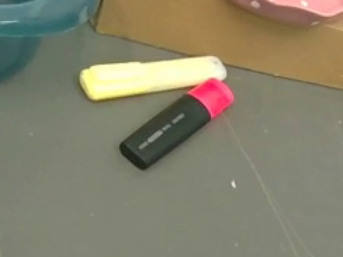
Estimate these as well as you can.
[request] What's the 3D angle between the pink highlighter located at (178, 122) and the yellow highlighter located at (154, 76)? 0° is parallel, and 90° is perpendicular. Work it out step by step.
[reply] Ends: left (128, 160); right (227, 85)
Axis, right to left (right, down, forward): (-0.63, 0.48, -0.61)
Other ends: right (225, 66); left (80, 87)
Other axis, left to right: (0.82, -0.20, 0.54)
Result: 20°
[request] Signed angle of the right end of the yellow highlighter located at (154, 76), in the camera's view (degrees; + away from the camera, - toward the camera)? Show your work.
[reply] Ends: right (225, 66); left (80, 87)
Axis, left to right (right, down, forward): (0.82, -0.20, 0.54)
Result: 33
